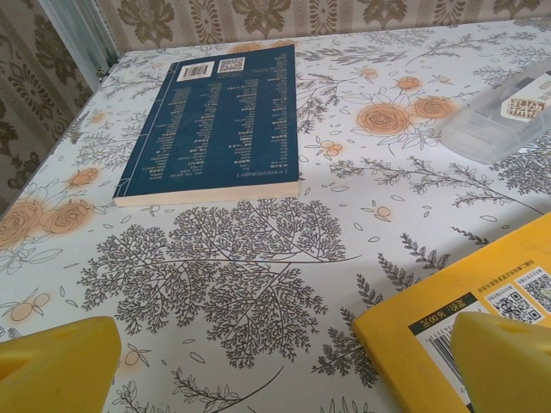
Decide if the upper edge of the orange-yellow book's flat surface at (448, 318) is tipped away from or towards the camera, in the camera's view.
Away.
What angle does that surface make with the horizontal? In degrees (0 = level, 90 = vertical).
2°.
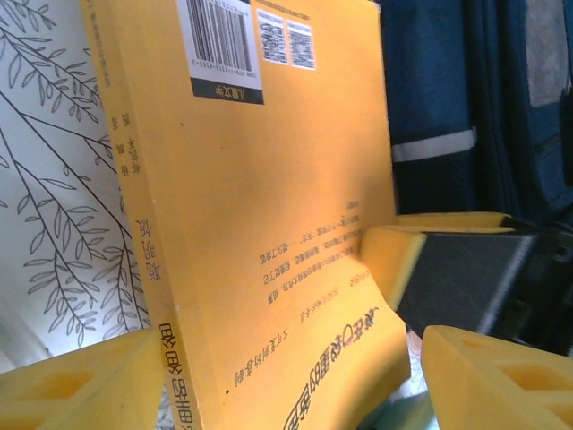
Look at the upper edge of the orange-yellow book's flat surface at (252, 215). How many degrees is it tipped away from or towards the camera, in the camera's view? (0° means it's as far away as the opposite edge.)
Away by 2°.
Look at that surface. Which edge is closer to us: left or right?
Left.
